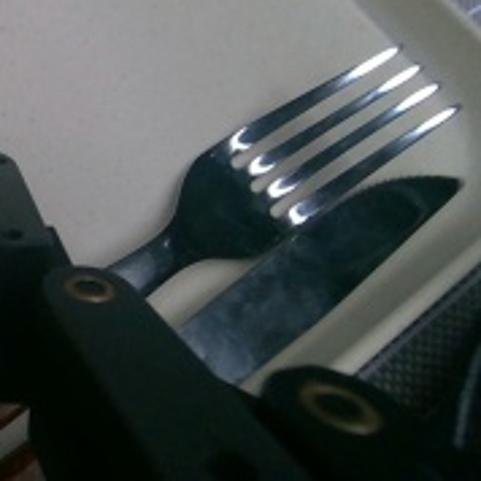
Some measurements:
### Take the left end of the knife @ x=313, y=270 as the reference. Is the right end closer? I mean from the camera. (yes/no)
no

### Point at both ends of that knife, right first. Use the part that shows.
x=436, y=165 and x=207, y=363

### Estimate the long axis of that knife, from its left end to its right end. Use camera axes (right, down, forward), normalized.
(0.55, -0.49, 0.68)

